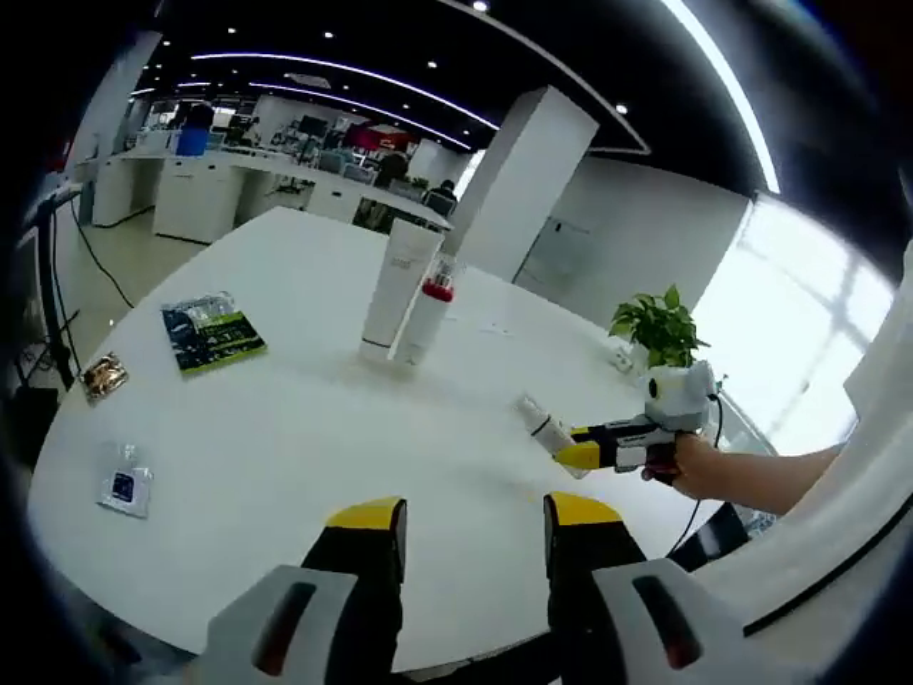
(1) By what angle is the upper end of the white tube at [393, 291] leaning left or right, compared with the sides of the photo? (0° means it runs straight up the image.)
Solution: 19° right.
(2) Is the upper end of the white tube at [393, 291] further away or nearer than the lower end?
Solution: Nearer.
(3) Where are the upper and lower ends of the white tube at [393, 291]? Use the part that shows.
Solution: [418, 225] and [372, 359]
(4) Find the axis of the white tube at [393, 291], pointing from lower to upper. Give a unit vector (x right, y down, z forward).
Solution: [0.38, -0.84, -0.39]
